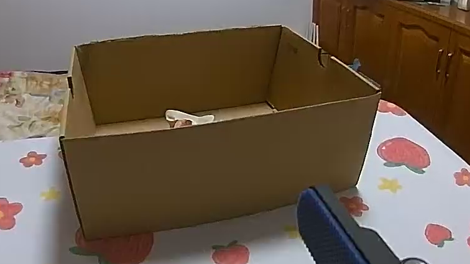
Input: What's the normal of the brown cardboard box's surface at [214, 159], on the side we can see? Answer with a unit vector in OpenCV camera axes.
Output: [0.33, 0.55, -0.77]
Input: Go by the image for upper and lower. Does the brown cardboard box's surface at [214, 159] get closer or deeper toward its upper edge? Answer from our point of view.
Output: Closer
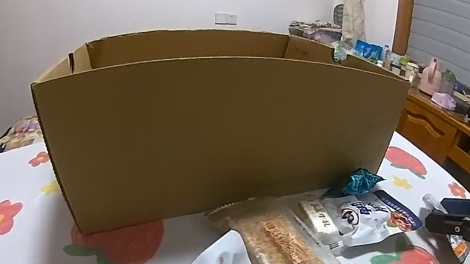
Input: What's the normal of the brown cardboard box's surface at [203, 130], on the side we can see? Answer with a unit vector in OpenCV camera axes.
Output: [0.36, 0.47, -0.81]
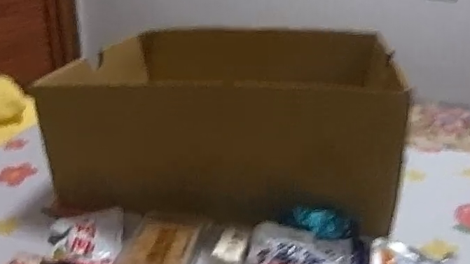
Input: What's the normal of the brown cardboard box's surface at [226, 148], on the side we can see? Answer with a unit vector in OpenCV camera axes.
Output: [-0.21, 0.43, -0.88]
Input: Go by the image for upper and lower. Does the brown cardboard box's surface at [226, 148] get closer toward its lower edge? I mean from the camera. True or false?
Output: False
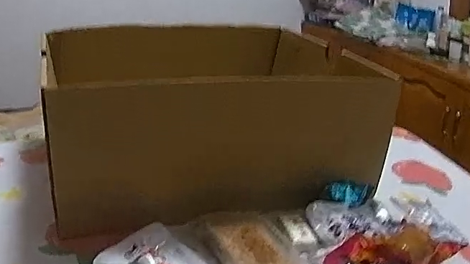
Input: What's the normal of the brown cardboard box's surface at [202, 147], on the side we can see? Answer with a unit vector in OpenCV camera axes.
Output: [0.38, 0.42, -0.82]
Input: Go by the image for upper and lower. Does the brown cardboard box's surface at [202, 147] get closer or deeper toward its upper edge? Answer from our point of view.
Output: Closer
